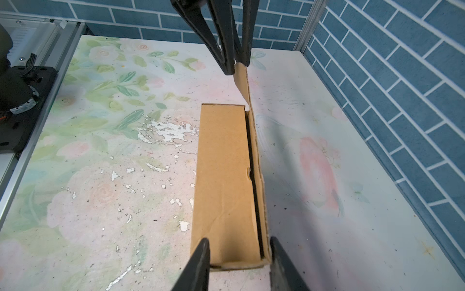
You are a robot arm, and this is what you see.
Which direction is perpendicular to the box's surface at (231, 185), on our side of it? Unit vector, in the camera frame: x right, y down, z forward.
[-0.05, -0.54, -0.84]

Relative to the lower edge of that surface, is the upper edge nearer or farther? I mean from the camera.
farther

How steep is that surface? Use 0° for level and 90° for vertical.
13 degrees

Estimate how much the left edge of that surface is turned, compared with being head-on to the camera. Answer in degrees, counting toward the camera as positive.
-3

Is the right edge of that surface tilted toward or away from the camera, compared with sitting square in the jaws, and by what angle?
2 degrees toward the camera

